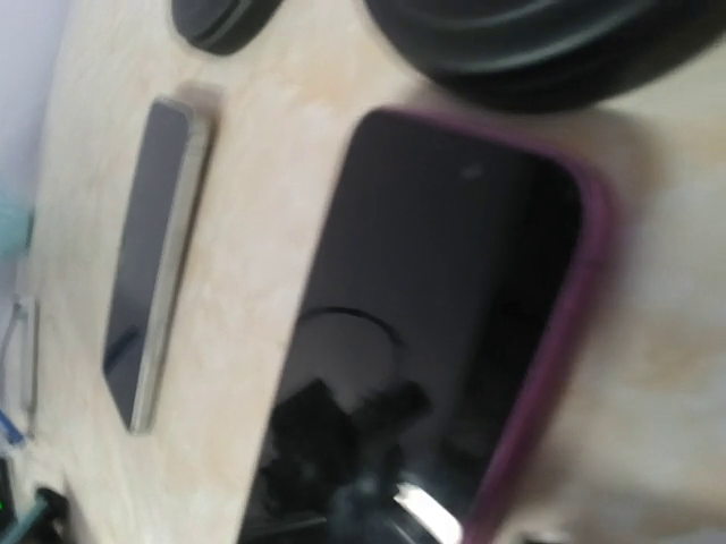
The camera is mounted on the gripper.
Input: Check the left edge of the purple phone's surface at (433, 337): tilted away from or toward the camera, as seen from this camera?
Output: Away.
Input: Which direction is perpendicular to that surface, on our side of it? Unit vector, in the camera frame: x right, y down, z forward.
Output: x=-0.78, y=-0.11, z=-0.62
